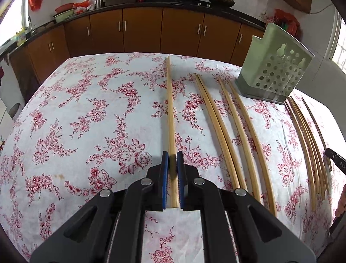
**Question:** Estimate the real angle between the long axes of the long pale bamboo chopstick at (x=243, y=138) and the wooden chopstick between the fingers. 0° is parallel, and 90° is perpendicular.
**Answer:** 2 degrees.

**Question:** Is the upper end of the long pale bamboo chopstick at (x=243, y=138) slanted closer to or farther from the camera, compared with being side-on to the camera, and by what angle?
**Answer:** 32 degrees farther from the camera.

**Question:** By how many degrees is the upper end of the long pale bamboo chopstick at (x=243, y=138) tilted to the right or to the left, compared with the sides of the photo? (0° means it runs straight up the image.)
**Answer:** 17 degrees to the left.

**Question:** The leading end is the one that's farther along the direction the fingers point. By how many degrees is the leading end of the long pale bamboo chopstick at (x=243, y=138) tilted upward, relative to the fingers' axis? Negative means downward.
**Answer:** 37

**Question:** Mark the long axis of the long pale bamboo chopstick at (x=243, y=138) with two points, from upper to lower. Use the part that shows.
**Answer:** (x=218, y=77) and (x=258, y=202)

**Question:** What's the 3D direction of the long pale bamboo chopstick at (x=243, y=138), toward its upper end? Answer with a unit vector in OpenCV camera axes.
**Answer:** (-0.02, -0.83, 0.55)

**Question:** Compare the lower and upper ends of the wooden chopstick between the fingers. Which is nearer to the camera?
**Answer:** The lower end.

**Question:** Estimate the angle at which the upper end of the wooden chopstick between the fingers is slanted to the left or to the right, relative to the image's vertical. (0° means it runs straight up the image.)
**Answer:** 2 degrees to the left.

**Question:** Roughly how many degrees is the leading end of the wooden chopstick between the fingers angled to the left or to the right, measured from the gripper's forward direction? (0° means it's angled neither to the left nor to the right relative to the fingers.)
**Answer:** 3 degrees to the left.

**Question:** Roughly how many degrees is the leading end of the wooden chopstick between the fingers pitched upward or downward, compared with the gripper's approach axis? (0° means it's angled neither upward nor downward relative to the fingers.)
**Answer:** 36 degrees upward.

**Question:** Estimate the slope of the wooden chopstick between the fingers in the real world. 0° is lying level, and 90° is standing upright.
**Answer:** 0 degrees.

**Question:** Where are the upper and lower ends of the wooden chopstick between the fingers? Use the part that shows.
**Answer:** (x=168, y=56) and (x=174, y=207)

